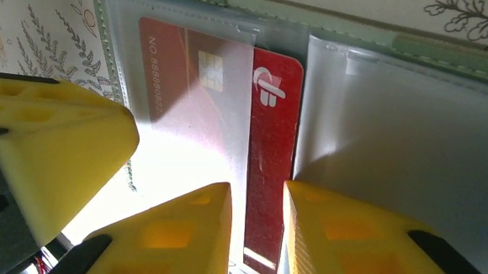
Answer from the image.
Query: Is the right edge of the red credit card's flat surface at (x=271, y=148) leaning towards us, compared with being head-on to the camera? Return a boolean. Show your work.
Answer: Normal (right, down, forward): [-0.56, 0.49, -0.67]
Result: True
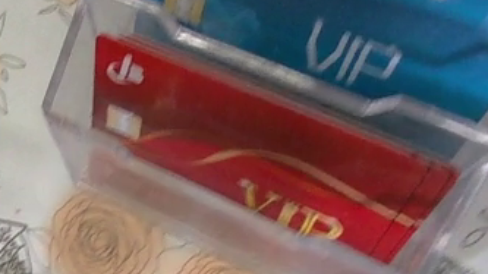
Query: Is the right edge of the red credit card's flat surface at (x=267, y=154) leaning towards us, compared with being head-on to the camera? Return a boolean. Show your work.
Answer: Normal (right, down, forward): [-0.31, 0.50, -0.81]
Result: True
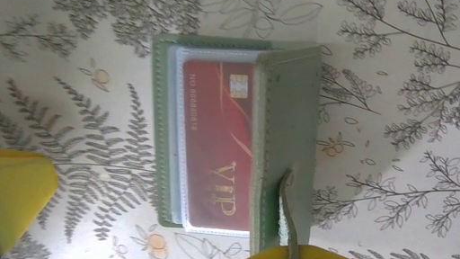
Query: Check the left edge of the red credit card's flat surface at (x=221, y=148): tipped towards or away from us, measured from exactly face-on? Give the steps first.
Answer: Normal (right, down, forward): [-0.31, 0.24, -0.92]
Result: Away from us
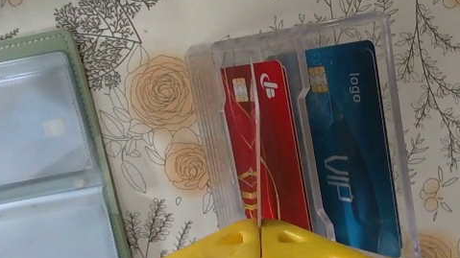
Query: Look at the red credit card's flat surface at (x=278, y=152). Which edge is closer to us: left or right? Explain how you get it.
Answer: Normal (right, down, forward): [-0.52, 0.27, -0.81]
Result: The right edge
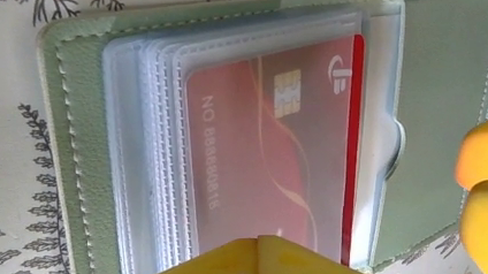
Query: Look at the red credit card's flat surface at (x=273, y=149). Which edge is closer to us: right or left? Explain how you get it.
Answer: Normal (right, down, forward): [0.62, 0.30, -0.73]
Result: The left edge
